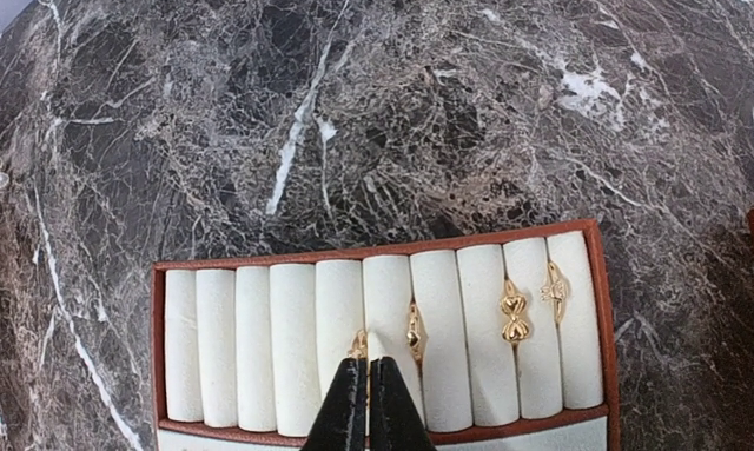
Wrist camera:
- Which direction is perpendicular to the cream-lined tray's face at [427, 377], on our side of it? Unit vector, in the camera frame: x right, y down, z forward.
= (-0.17, -0.21, -0.96)
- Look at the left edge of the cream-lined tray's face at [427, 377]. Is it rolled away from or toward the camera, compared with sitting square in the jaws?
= away
